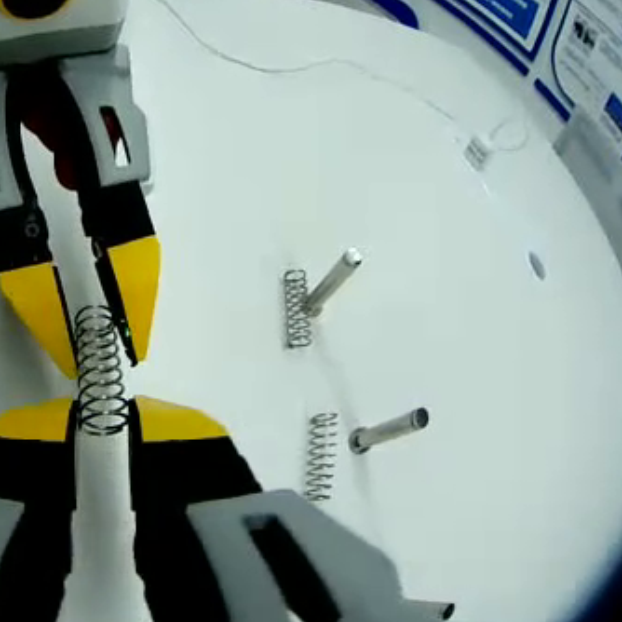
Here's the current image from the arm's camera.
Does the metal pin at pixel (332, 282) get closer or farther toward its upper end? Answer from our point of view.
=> Closer.
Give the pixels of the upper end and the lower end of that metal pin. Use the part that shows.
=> (358, 252) and (305, 311)
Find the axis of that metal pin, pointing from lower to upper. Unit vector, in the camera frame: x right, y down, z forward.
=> (0.45, -0.45, -0.77)
